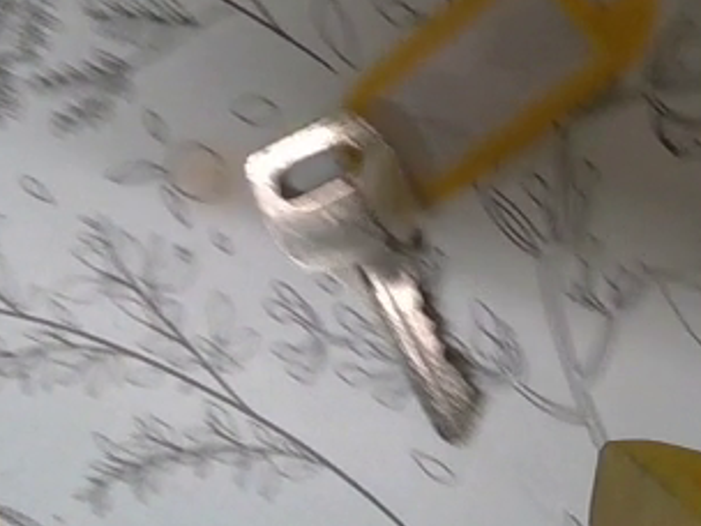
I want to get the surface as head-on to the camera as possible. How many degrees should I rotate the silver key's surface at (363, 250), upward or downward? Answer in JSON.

{"turn": "up", "degrees": 19}

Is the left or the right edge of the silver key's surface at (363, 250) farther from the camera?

Left.

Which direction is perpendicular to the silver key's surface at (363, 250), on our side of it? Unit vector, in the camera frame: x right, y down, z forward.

[-0.18, 0.33, -0.93]

